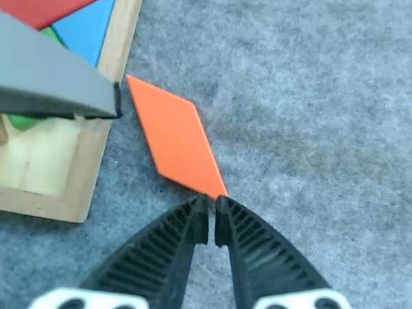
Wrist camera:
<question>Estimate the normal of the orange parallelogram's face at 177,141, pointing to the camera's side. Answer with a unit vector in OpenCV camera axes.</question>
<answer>(0.01, -0.10, -1.00)</answer>
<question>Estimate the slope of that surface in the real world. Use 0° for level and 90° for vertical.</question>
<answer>4°.</answer>
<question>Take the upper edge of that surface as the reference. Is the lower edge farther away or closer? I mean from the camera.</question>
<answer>Closer.</answer>
